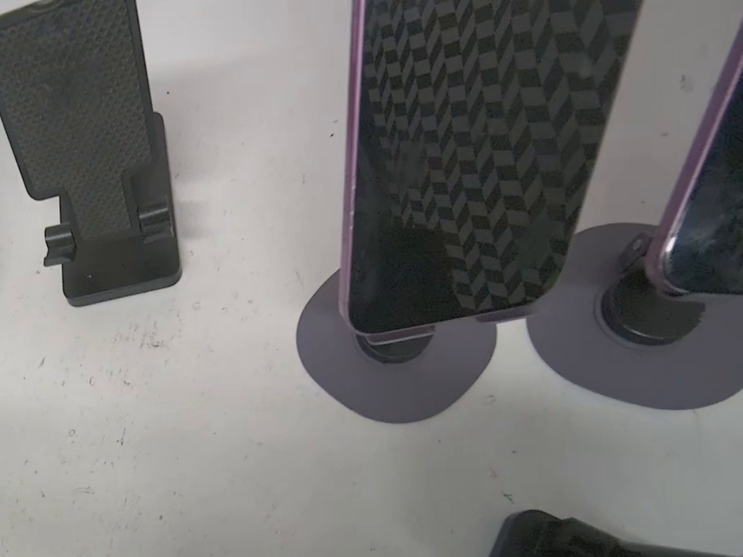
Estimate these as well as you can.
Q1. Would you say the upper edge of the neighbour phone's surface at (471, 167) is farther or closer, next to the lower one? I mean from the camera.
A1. Closer.

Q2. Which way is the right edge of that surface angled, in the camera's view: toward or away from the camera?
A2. Away.

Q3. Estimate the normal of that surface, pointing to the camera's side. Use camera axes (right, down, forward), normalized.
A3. (0.36, 0.31, -0.88)

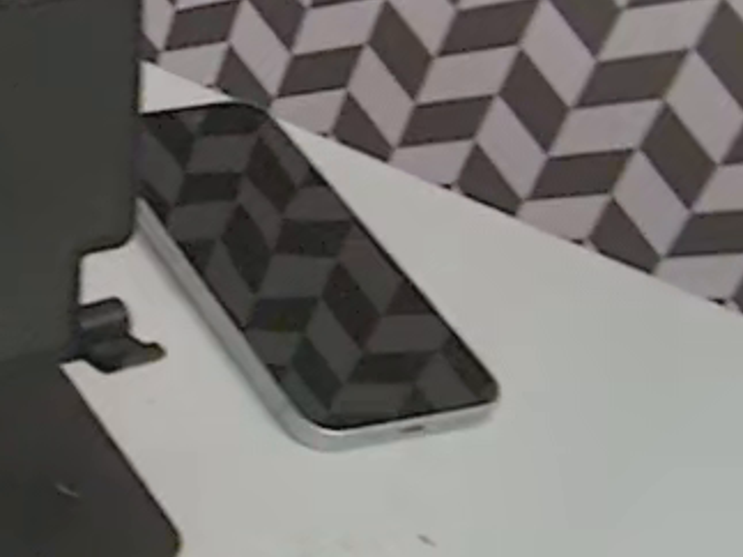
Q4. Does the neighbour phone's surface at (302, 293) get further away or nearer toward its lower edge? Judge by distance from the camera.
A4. Nearer.

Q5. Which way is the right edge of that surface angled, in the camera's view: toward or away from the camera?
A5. Away.

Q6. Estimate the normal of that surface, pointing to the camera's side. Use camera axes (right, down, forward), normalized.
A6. (0.31, -0.73, -0.60)

